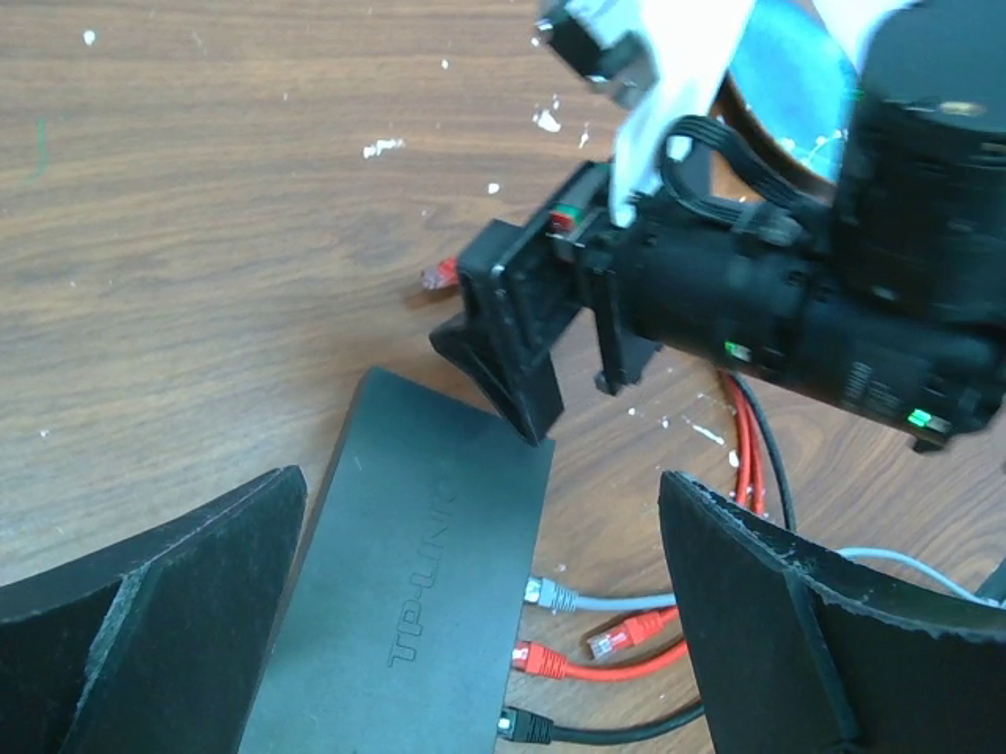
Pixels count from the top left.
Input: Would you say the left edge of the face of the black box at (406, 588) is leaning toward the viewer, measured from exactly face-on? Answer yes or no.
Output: Yes
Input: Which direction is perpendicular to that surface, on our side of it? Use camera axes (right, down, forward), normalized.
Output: [0.43, -0.30, -0.85]
